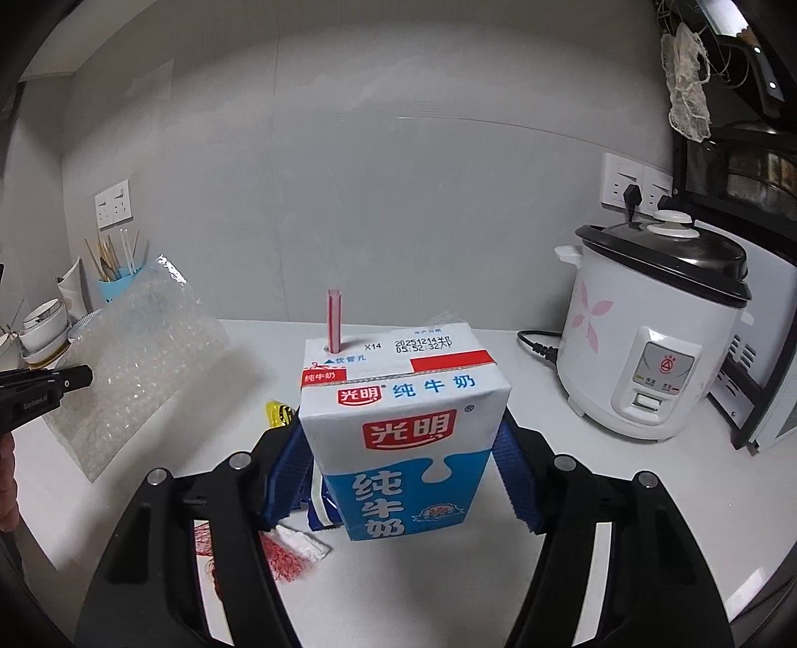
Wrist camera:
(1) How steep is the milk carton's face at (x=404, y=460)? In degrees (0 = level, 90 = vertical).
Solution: 88°.
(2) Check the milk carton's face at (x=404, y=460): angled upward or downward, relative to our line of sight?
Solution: Down.
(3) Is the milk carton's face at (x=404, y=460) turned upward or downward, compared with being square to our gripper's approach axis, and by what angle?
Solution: Down by 16°.
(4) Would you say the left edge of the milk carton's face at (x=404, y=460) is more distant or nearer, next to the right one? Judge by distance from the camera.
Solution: Nearer.
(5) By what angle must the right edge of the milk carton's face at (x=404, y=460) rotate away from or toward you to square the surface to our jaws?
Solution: Turn it toward me by 11°.
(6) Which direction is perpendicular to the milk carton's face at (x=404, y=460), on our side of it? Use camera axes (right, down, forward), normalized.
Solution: (0.18, 0.50, -0.85)
